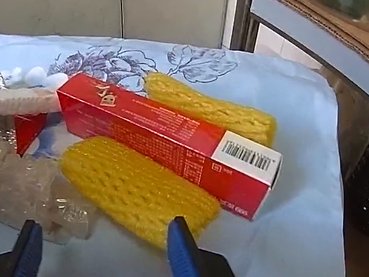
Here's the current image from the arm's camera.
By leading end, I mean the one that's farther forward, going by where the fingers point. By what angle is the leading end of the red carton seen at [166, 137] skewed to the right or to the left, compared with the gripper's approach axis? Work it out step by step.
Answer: Ends: left [58, 90]; right [272, 186]
Axis, right to left (right, down, forward): (-0.89, -0.39, 0.25)
Fingers: (-0.23, -0.25, 0.94)
Result: 56 degrees left
